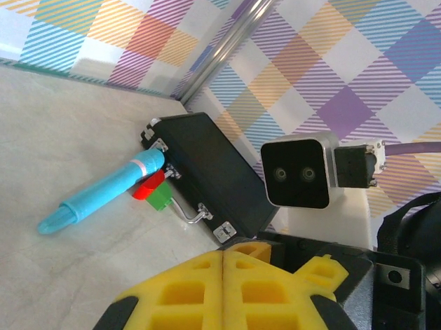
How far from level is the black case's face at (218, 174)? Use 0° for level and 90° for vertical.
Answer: 1 deg
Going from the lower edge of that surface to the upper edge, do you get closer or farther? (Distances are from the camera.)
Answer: Farther
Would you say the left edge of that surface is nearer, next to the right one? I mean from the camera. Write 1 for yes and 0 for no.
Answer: 1
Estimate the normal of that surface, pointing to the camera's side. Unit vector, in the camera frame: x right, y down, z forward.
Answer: (0.64, -0.60, -0.47)
